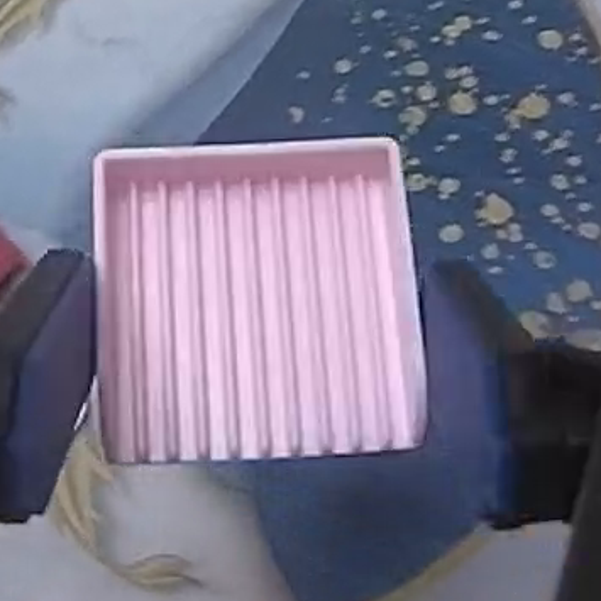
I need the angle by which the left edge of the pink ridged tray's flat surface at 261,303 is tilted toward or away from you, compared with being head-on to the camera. 1° toward.
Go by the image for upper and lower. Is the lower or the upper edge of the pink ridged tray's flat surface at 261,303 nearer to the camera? Lower.
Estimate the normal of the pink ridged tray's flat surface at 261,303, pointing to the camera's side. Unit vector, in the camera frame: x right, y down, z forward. (0.04, -0.33, -0.94)
